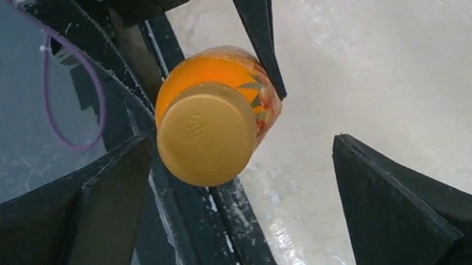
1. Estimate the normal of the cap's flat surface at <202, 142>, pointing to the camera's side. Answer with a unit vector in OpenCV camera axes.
(-0.08, 0.30, -0.95)
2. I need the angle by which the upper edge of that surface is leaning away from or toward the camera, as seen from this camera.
19° toward
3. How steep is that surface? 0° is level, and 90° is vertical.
28°
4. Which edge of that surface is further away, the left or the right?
Left
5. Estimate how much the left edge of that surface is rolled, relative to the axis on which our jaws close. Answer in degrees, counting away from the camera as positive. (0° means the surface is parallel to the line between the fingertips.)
4
